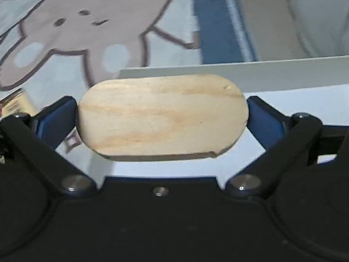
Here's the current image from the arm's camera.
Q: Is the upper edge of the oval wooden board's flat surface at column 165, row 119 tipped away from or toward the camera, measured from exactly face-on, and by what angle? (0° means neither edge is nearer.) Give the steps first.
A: Normal (right, down, forward): x=0.00, y=-0.18, z=-0.98
Result: away from the camera by 13 deg
